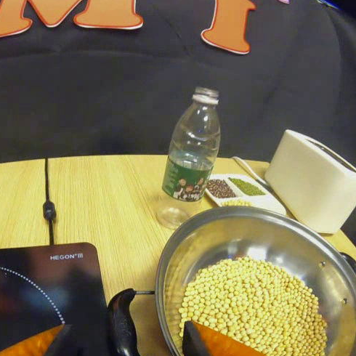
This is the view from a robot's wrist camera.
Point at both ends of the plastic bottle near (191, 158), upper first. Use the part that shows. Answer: (206, 88) and (171, 228)
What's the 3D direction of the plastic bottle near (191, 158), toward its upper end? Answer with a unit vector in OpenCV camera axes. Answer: (0.21, -0.91, -0.35)
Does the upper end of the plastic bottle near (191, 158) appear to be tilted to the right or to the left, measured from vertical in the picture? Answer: to the right
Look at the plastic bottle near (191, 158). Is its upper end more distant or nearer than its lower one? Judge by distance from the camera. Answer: nearer
